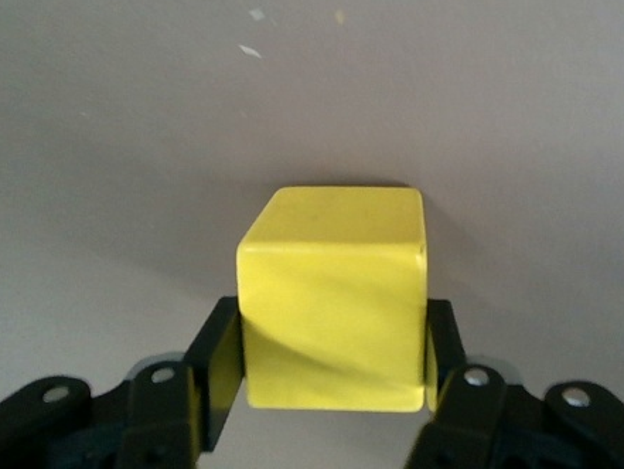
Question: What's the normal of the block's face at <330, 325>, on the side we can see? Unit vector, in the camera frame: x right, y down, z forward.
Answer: (-0.17, 0.37, -0.91)

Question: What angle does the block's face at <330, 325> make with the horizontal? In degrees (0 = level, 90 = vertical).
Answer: 1°

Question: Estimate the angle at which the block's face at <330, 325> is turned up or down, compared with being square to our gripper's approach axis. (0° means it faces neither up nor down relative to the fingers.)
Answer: 4° down

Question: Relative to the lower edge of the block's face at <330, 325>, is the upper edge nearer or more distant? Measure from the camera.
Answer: Nearer

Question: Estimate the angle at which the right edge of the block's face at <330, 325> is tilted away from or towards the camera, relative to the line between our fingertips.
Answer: 4° towards the camera

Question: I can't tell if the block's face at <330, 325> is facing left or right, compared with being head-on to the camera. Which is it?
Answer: Left

